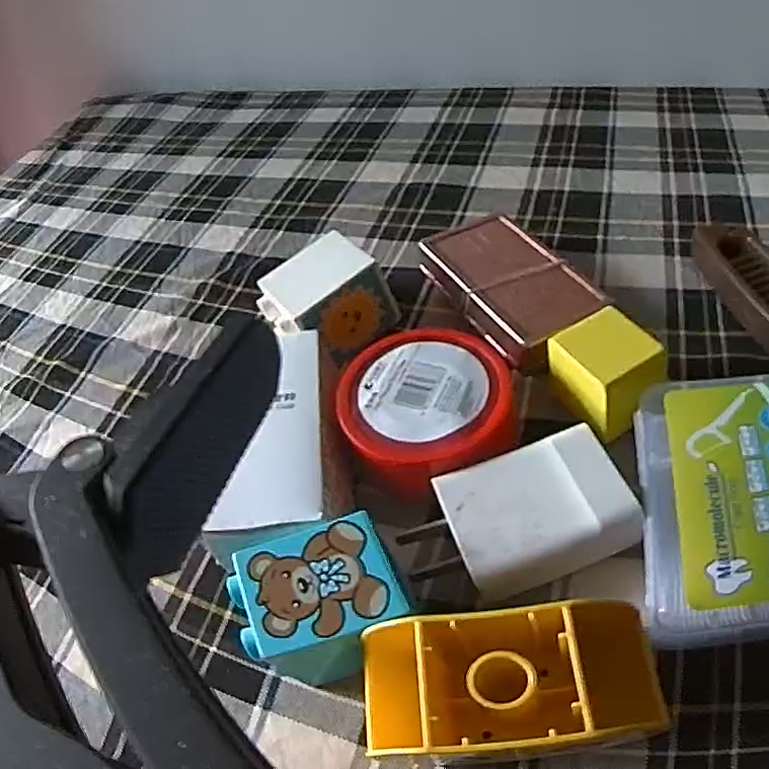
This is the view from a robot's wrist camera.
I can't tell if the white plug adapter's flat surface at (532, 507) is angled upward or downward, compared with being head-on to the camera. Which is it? Up
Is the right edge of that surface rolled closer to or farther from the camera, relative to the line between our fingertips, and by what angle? 5° closer
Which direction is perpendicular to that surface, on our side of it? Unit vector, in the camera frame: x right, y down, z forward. (-0.23, -0.60, -0.77)
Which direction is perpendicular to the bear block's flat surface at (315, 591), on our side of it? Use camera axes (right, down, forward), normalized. (-0.21, -0.62, -0.76)
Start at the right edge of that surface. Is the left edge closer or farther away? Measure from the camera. Farther away
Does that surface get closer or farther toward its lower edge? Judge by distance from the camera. Closer
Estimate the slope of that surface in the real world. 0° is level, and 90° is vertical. 1°
